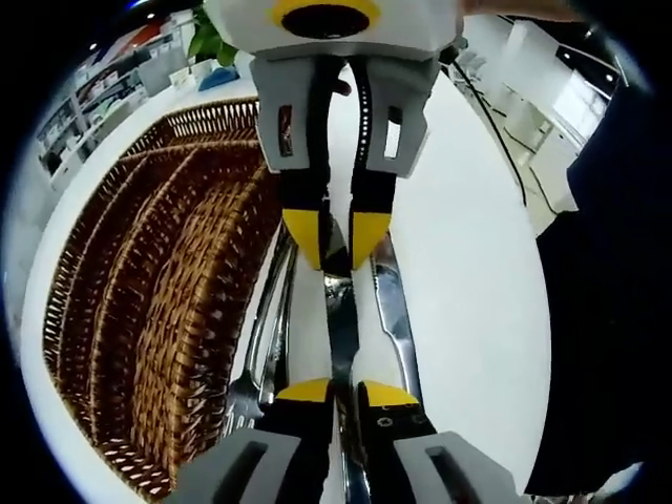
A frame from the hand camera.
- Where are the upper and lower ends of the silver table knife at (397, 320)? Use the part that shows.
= (375, 236) and (416, 405)
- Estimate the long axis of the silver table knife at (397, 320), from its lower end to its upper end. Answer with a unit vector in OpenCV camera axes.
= (-0.16, -0.86, 0.49)
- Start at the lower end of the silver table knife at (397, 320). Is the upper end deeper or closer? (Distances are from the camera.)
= Deeper.
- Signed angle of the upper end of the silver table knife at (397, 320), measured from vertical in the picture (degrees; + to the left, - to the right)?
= 14
